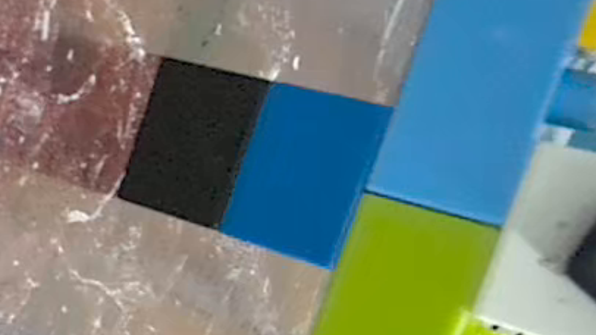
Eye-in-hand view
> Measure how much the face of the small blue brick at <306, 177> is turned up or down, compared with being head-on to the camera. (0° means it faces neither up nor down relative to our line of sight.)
3° up.
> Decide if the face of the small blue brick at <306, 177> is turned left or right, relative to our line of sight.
Left.
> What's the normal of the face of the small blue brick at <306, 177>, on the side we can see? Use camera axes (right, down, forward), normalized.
x=-0.22, y=-0.06, z=-0.97
